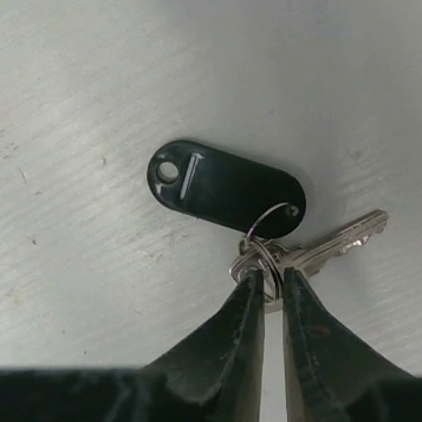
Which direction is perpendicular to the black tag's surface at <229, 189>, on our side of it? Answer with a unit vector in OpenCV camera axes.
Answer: x=-0.09, y=0.31, z=-0.95
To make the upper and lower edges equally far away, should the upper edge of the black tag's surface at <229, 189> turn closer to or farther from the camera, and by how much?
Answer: Turn it farther from the camera by 16°.
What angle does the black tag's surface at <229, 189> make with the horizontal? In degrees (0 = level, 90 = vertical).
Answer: 2°.
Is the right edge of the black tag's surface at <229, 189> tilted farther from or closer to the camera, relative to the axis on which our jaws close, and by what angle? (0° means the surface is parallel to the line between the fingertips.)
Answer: Farther from the camera by 2°.
